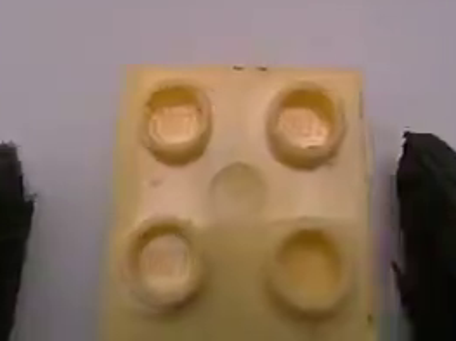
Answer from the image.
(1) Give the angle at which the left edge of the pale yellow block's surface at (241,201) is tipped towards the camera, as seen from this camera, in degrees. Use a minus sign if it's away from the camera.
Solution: 2
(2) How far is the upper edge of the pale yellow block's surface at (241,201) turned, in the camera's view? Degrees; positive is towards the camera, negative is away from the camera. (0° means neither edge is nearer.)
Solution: -3
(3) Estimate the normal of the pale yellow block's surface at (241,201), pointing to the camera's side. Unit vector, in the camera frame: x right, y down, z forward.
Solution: (0.01, -0.09, -1.00)
